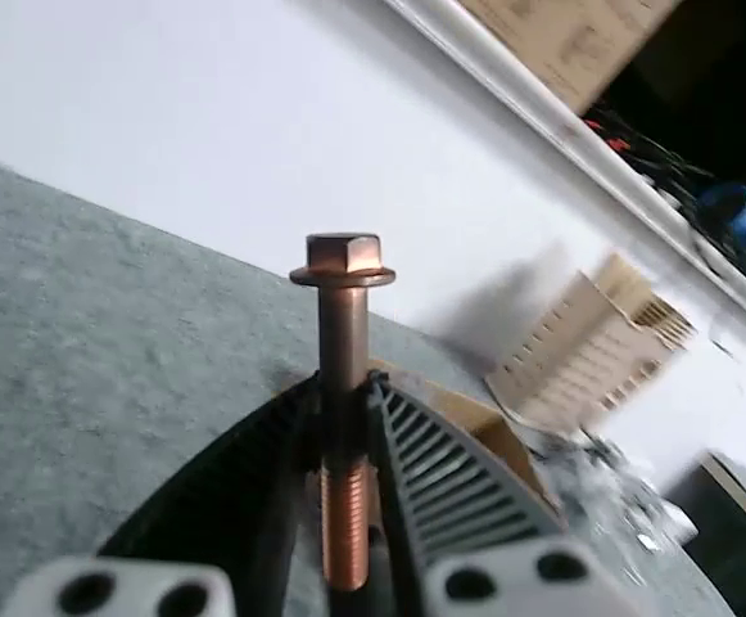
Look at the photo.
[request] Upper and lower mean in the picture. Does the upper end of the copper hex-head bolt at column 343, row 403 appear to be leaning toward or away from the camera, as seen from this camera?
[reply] Toward the camera
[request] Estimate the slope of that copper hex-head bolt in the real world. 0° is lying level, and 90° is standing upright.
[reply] 53°
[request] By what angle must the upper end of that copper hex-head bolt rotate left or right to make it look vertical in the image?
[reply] 0°
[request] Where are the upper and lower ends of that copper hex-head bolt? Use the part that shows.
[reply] column 342, row 234 and column 344, row 590
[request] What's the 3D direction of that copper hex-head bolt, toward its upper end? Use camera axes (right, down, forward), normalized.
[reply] x=0.00, y=-0.98, z=-0.19
